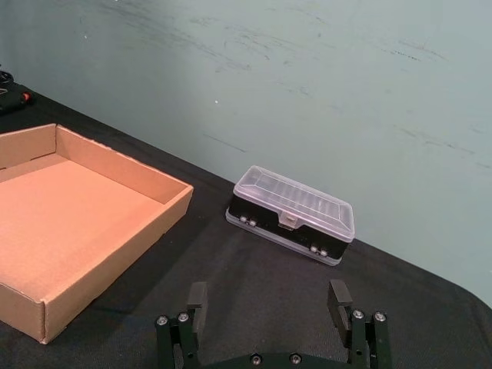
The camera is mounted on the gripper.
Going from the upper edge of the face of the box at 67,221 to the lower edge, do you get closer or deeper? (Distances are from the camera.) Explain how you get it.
Normal (right, down, forward): x=0.31, y=-0.84, z=-0.45
Result: closer
